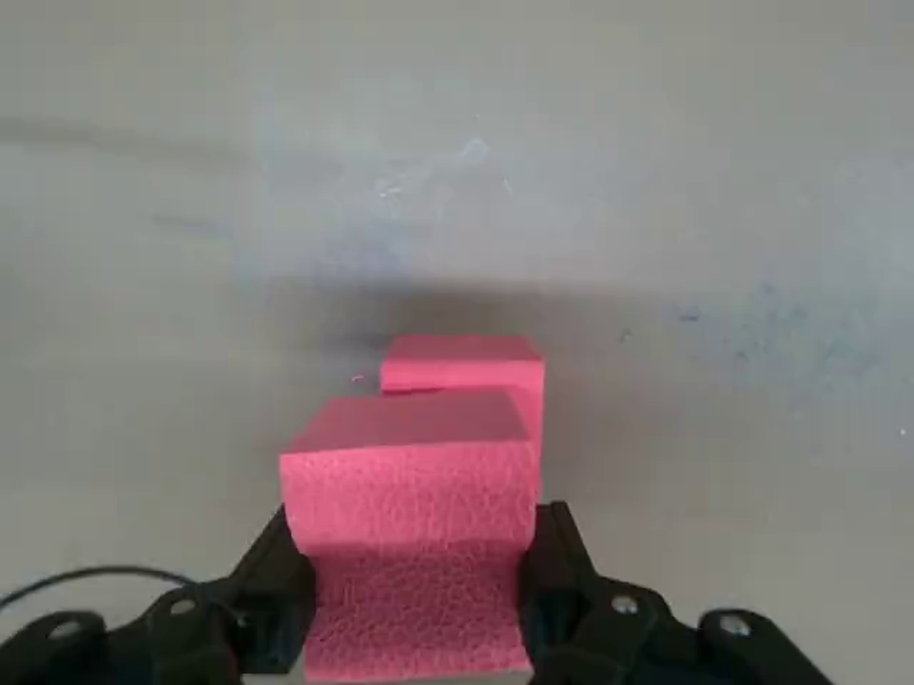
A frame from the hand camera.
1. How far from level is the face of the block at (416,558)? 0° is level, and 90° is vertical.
4°
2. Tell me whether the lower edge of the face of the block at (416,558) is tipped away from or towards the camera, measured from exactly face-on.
Away
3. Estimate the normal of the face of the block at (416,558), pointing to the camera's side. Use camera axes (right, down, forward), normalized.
x=0.03, y=0.11, z=-0.99
